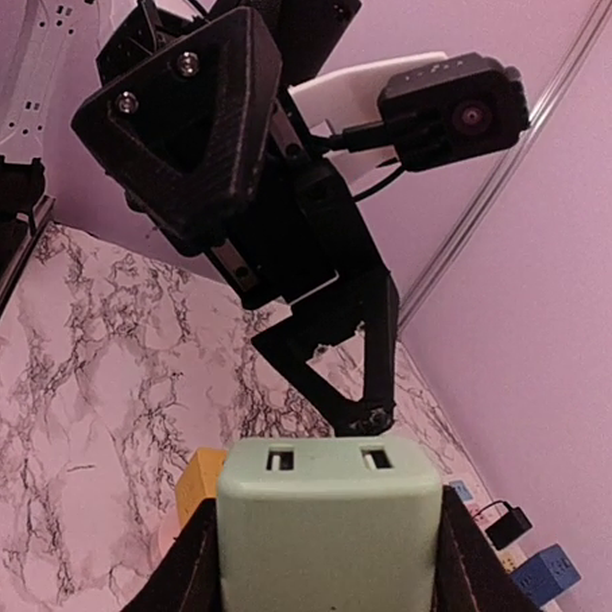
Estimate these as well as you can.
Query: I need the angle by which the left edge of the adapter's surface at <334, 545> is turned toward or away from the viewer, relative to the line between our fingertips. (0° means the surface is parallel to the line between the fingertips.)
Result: 2° toward
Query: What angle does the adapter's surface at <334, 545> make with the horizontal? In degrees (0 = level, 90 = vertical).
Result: 66°
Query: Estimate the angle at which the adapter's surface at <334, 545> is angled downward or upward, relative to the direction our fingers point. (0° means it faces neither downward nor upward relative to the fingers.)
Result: 27° up
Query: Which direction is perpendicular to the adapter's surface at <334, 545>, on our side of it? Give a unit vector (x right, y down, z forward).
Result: x=0.03, y=0.03, z=-1.00
